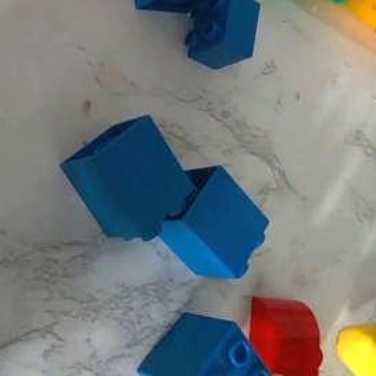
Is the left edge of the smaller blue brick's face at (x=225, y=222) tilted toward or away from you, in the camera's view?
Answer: Toward
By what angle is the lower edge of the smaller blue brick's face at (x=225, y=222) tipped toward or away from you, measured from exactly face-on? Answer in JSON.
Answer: {"direction": "toward", "degrees": 2}
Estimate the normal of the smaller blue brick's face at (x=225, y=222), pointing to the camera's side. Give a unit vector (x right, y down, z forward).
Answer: [0.57, -0.06, -0.82]
